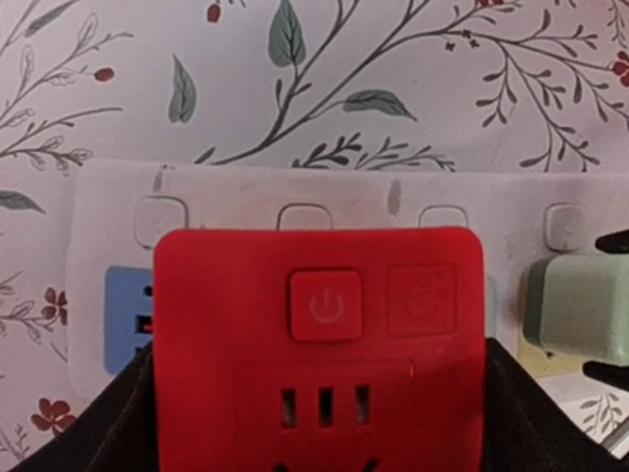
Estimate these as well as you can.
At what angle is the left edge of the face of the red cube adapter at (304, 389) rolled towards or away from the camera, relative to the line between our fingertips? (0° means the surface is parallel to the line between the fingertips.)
towards the camera by 6 degrees
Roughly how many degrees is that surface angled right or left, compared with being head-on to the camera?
right by 4 degrees
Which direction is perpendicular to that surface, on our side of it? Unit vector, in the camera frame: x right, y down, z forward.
x=0.08, y=-0.02, z=-1.00
